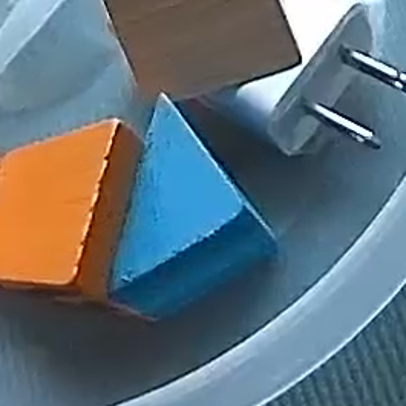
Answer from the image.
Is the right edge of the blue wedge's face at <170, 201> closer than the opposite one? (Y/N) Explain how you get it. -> Normal (right, down, forward): x=-0.25, y=-0.25, z=-0.94
Result: Y
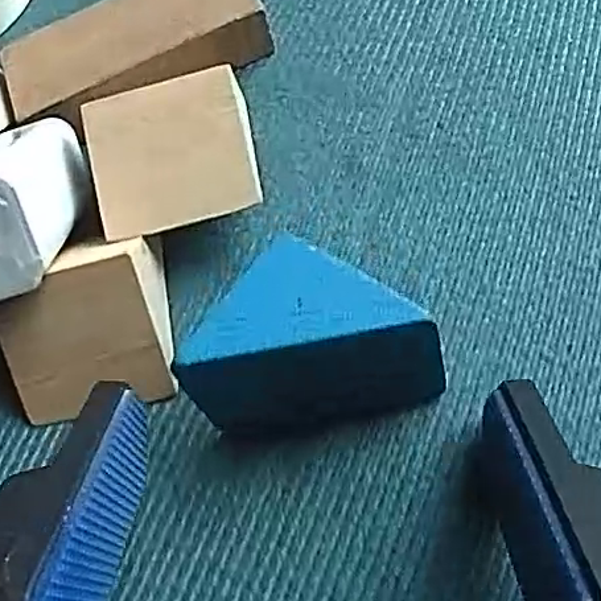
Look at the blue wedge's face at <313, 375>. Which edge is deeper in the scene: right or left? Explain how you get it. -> Normal (right, down, forward): x=0.11, y=0.84, z=-0.53
Result: right
